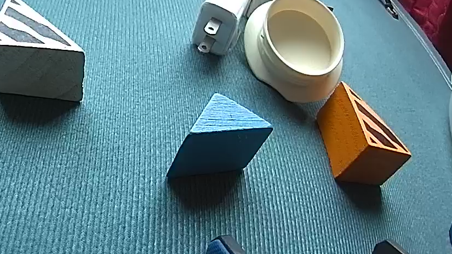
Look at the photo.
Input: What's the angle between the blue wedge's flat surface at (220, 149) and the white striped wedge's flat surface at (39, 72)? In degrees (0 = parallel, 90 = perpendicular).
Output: 13 degrees.
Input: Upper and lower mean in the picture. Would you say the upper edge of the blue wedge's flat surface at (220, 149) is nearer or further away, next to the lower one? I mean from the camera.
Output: Nearer.
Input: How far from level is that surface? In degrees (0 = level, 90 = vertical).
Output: 88 degrees.
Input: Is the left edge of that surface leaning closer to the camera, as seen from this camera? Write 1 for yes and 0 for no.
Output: 1
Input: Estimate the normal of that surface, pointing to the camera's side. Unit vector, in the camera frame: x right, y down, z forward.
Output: (0.35, 0.78, -0.52)
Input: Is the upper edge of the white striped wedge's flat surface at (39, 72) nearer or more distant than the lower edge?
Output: Nearer.
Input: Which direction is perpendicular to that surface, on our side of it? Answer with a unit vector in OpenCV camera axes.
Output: (0.14, 0.77, -0.62)
